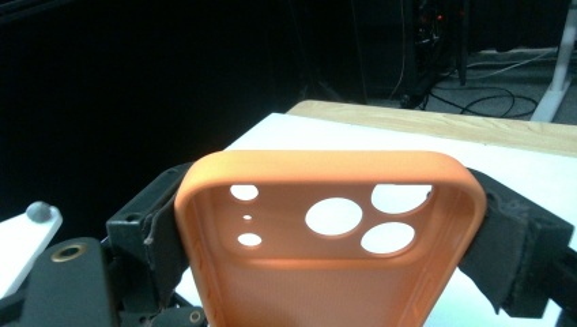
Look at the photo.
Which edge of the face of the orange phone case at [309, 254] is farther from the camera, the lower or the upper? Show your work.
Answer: Normal (right, down, forward): x=-0.03, y=0.53, z=-0.85
Result: Lower
